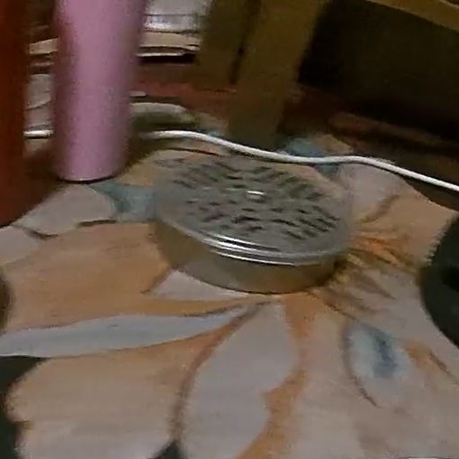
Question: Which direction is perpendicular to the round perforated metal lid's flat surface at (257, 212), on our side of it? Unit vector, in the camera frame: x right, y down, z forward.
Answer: [0.19, -0.82, -0.53]

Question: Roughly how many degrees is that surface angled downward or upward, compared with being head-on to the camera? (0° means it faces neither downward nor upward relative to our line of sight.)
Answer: upward by 59°

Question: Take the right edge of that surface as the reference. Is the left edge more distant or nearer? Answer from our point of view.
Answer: nearer

